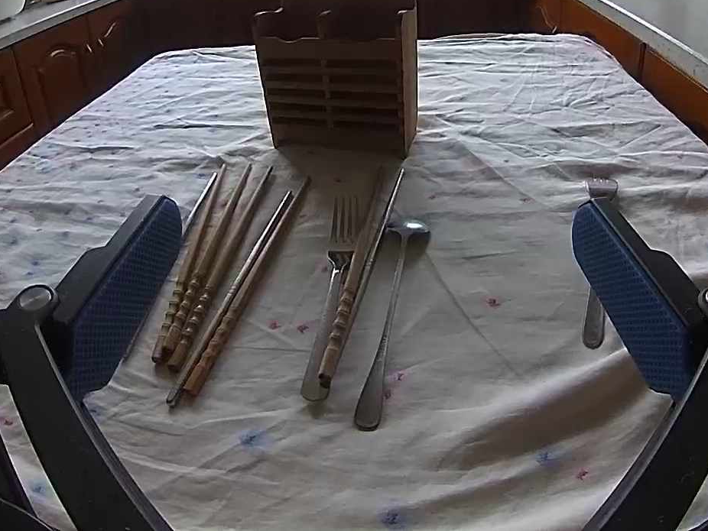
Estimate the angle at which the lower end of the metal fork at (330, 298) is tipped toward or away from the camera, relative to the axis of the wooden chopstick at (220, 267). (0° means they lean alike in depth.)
2° toward
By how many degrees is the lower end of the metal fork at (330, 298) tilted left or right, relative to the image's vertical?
12° left
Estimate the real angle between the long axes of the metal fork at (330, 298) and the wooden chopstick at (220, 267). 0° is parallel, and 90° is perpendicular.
2°
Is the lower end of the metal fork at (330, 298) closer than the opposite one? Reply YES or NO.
YES
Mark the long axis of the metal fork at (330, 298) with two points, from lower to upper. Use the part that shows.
(308, 400) and (352, 195)
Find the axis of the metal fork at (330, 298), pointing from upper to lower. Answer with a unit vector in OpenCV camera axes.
x=-0.11, y=0.67, z=-0.73
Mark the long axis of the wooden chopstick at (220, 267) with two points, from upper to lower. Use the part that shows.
(271, 166) and (172, 368)
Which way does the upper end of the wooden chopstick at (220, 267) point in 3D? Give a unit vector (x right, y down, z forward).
x=0.11, y=-0.69, z=0.71
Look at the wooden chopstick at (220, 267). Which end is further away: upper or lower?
Upper
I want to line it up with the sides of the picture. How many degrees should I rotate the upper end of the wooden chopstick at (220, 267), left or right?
Turn it 26° left
